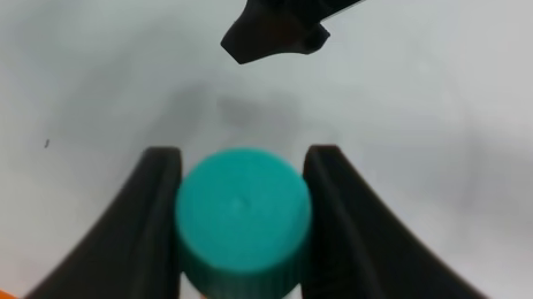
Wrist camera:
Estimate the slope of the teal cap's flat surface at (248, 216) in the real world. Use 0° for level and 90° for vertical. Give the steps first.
Normal (right, down, forward): (0.04, -0.60, -0.80)
Up: (0.07, -0.58, -0.81)
Result: 2 degrees
